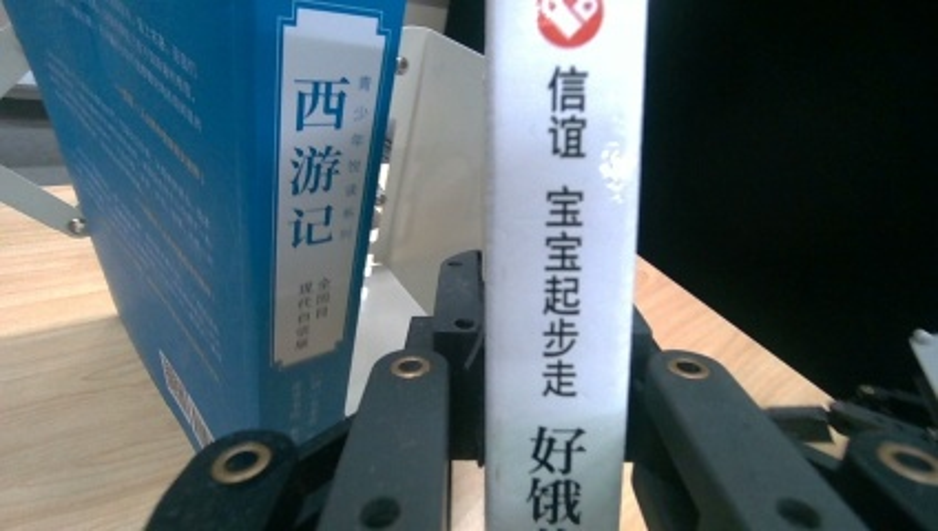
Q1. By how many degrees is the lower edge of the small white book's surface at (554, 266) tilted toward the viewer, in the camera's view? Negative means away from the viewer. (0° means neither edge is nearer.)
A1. -11

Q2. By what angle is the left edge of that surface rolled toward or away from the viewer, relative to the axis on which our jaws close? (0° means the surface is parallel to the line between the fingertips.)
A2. 3° away

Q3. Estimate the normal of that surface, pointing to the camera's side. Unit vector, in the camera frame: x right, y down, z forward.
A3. [-0.06, 0.19, -0.98]

